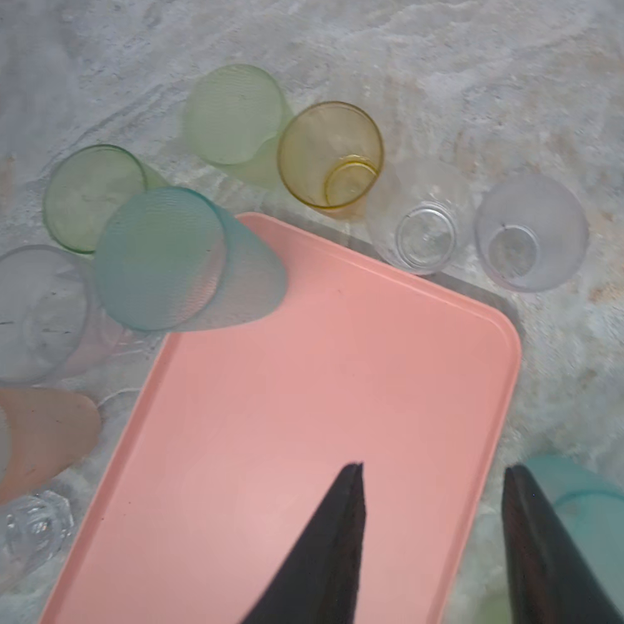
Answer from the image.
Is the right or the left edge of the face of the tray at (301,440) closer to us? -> right
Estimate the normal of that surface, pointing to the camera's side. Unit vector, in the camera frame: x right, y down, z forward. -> [-0.31, -0.06, -0.95]
